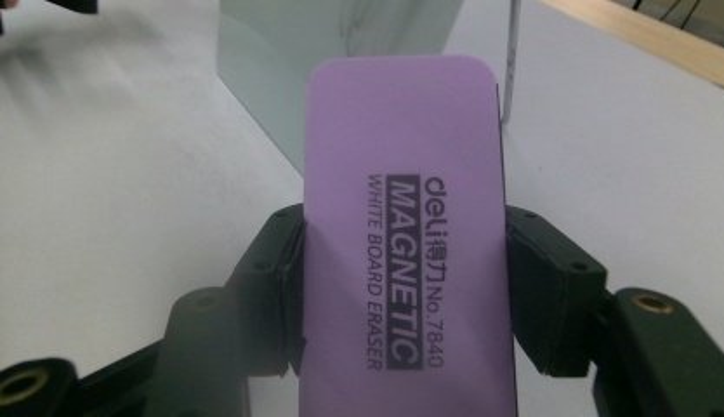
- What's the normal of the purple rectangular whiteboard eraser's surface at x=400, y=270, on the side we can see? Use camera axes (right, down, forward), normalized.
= (-0.12, -0.07, -0.99)
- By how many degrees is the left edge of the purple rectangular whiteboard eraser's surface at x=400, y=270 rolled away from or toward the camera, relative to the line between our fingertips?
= Away from the camera by 6°.
